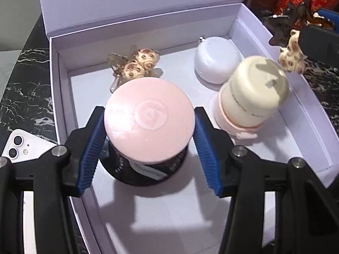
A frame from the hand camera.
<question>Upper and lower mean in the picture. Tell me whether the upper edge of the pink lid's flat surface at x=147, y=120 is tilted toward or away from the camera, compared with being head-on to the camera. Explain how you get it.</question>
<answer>Normal (right, down, forward): x=0.14, y=-0.25, z=-0.96
Result: Away.</answer>
